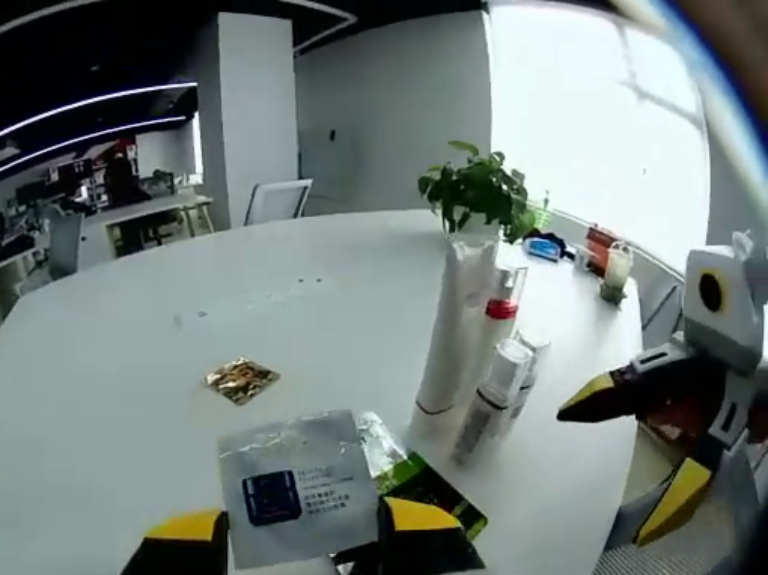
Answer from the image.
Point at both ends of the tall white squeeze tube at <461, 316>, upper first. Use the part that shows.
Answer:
<474, 214> and <436, 417>
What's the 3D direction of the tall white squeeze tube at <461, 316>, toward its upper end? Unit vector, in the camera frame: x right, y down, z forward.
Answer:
[0.06, -0.94, -0.34]
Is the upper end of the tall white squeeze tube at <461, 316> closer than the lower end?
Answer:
yes
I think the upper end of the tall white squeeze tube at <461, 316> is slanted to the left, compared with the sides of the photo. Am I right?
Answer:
no
